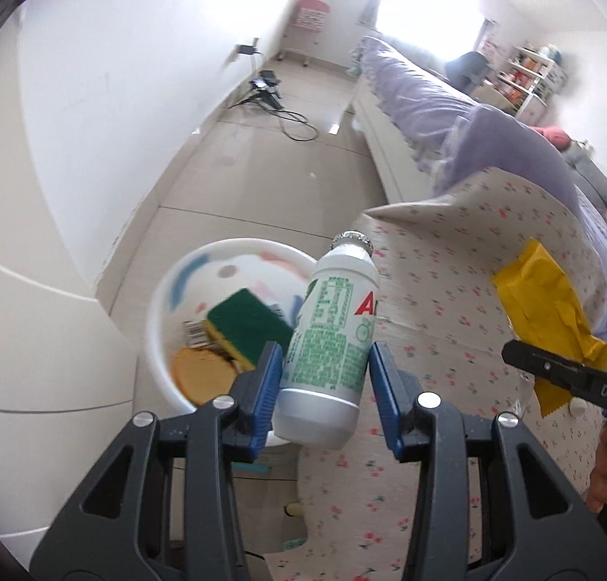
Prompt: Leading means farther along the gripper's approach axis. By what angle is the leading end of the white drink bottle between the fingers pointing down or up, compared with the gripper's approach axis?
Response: 41 degrees up.

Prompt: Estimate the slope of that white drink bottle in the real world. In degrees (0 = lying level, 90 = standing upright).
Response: 5 degrees.

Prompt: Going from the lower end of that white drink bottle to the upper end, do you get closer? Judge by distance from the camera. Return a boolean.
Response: False

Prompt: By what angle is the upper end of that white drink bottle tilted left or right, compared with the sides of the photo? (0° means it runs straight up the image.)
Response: 11 degrees right.

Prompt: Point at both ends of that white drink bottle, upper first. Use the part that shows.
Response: (x=353, y=230) and (x=312, y=448)

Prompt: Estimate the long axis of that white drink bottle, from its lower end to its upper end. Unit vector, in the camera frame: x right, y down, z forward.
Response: x=0.23, y=-0.83, z=0.51

